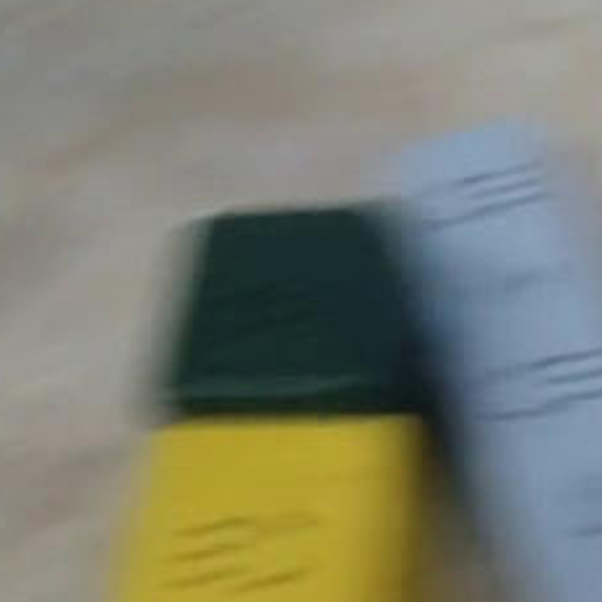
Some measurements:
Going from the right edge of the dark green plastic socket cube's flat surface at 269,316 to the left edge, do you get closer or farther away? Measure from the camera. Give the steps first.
Normal (right, down, forward): [-0.25, -0.60, -0.76]
Result: Farther away
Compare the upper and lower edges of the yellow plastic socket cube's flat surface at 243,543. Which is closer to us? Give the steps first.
Normal (right, down, forward): [-0.25, -0.63, -0.74]
Result: The lower edge
